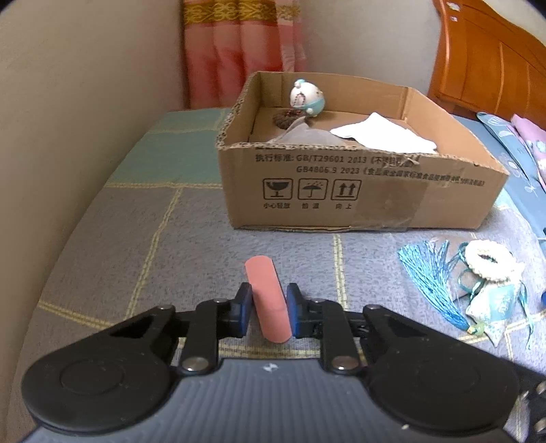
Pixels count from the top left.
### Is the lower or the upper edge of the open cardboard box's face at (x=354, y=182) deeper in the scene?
The lower edge.

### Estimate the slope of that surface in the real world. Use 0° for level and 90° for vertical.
89°.

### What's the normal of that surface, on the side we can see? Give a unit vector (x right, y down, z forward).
[-0.01, 0.72, -0.69]

